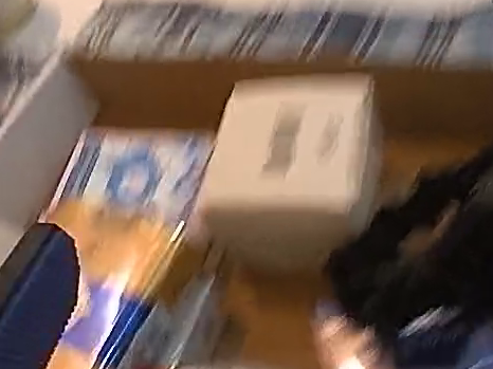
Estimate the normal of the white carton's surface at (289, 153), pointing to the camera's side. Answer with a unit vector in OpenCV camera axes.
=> (-0.29, -0.56, -0.78)
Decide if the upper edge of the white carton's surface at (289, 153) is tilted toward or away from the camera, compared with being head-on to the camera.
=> Away from the camera.
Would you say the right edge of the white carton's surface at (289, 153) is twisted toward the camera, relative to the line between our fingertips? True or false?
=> True.
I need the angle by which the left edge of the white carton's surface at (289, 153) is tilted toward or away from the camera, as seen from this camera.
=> Away from the camera by 17 degrees.
